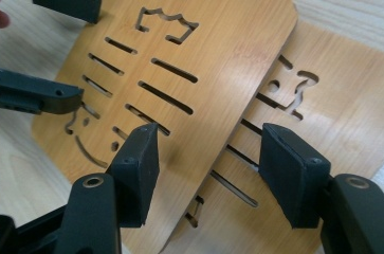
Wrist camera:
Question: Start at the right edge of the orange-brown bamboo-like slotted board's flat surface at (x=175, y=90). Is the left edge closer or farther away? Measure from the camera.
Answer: Farther away

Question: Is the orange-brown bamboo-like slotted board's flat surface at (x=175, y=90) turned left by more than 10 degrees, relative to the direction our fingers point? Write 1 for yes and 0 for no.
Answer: 1

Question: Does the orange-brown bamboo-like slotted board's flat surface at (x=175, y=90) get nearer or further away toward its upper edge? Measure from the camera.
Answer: Further away

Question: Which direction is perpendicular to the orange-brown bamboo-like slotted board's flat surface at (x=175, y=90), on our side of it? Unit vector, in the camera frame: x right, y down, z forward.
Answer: x=-0.38, y=-0.16, z=-0.91

